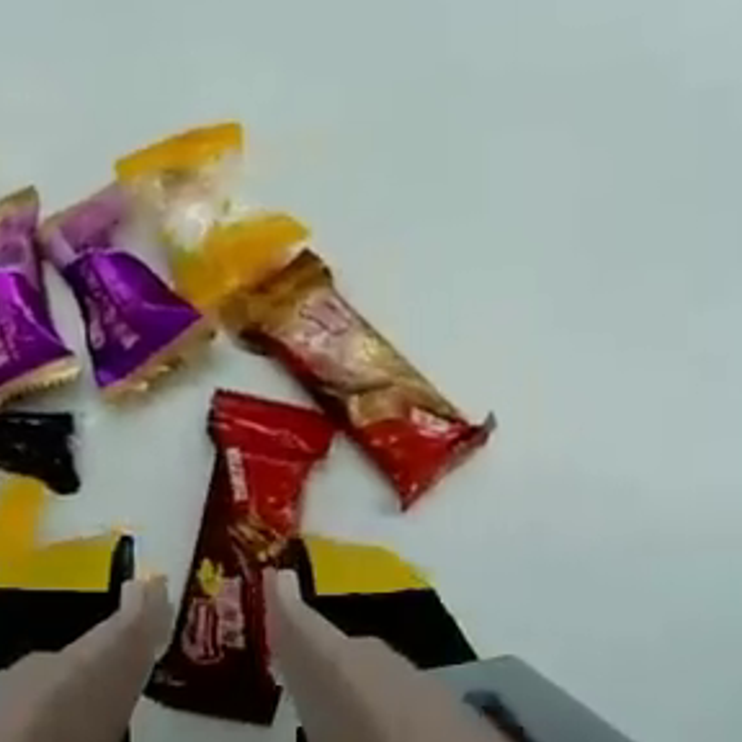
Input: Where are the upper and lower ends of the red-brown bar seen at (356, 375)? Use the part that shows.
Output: (258, 274) and (450, 477)
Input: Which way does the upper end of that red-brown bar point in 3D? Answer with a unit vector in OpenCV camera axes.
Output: [-0.68, -0.70, 0.22]
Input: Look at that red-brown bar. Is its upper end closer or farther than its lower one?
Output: farther
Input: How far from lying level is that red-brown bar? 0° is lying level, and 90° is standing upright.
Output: 2 deg
